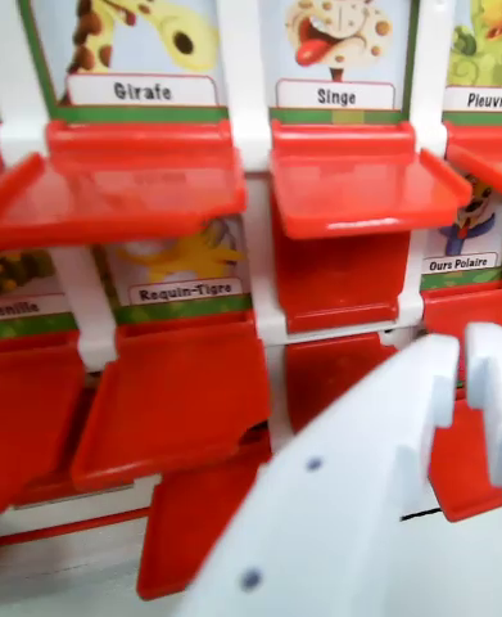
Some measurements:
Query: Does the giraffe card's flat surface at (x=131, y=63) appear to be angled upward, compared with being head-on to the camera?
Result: No
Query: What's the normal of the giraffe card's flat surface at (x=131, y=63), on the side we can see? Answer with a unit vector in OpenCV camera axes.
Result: (0.03, 0.57, -0.82)
